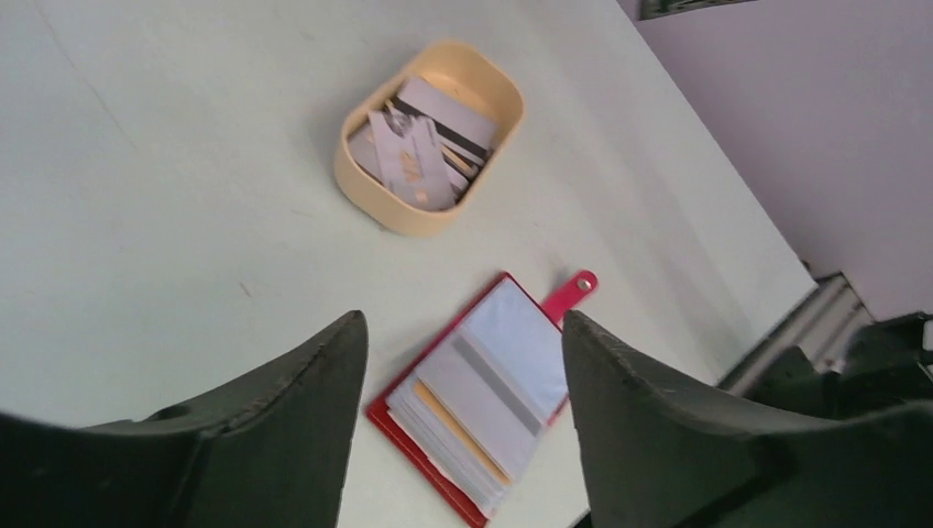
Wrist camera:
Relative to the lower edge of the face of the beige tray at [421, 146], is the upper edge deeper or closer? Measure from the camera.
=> Deeper.
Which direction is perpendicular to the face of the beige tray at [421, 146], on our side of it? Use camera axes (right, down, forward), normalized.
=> [0.44, -0.42, -0.80]
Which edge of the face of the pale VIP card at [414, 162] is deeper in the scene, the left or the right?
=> Right.
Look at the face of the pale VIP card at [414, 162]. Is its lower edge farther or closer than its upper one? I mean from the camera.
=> Closer.
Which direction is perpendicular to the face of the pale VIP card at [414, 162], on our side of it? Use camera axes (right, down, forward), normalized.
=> [0.43, -0.40, -0.81]
